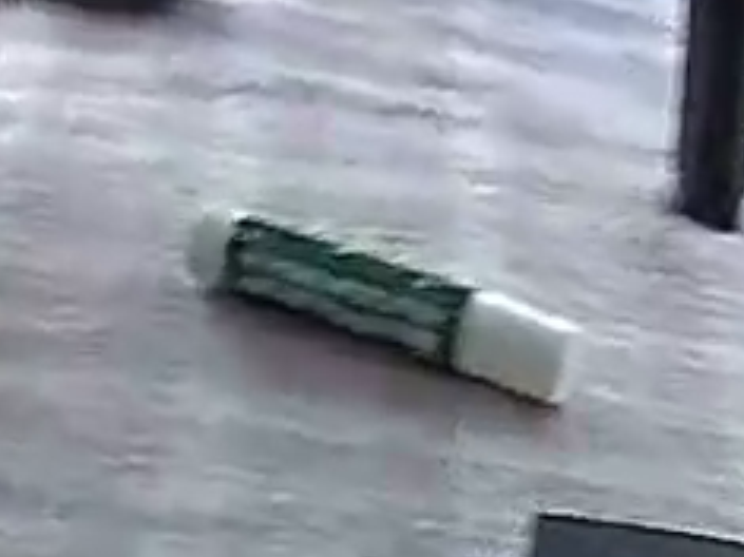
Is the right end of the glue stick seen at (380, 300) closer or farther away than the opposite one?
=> Closer
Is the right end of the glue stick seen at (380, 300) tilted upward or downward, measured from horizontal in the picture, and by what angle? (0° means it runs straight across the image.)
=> 19 degrees downward
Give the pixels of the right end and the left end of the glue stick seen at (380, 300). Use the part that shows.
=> (568, 370) and (189, 240)
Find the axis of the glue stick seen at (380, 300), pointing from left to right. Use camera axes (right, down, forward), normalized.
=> x=0.92, y=0.28, z=-0.27
